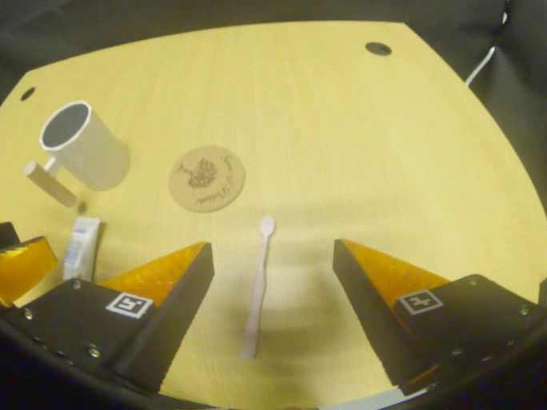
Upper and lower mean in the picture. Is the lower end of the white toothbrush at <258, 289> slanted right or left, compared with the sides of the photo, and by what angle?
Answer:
9 degrees left
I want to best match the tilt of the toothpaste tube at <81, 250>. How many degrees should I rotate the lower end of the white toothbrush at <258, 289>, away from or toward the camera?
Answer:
turn it 2 degrees toward the camera
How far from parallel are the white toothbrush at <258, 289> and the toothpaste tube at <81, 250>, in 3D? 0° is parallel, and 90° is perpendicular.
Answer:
8 degrees
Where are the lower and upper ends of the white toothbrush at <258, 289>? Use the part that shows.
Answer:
<247, 359> and <269, 216>
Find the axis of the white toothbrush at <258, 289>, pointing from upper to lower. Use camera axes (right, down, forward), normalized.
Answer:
(-0.11, 0.91, -0.39)
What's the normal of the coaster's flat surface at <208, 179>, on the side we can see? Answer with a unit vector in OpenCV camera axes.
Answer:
(-0.03, -0.38, -0.93)
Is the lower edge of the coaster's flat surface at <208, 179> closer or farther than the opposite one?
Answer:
closer
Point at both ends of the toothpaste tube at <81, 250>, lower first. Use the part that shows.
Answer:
<76, 284> and <89, 215>
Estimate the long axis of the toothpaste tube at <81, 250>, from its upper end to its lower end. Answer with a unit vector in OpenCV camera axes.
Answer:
(0.03, 0.91, -0.41)
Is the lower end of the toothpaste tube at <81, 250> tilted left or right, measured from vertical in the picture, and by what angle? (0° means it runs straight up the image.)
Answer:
11 degrees left
